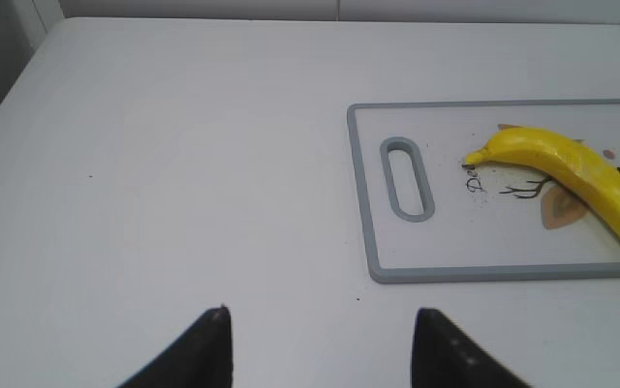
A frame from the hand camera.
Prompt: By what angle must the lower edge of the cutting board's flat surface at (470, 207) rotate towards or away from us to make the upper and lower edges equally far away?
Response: Turn it 43° away from us.

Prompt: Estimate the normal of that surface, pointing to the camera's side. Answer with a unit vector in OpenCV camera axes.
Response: [0.01, -0.68, -0.74]

